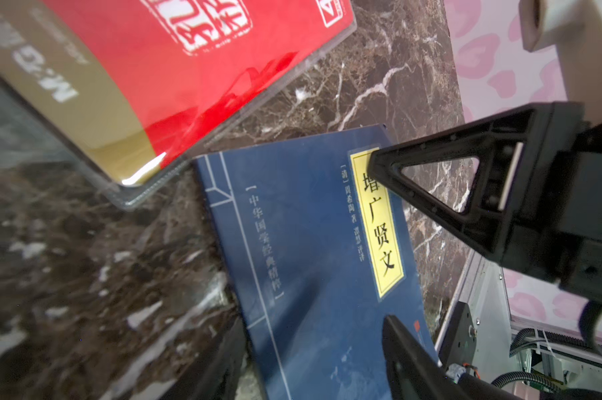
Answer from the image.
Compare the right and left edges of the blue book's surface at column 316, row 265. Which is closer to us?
left

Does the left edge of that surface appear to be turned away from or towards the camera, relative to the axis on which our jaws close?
towards

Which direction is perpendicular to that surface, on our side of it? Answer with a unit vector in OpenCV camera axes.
x=0.58, y=-0.05, z=-0.81

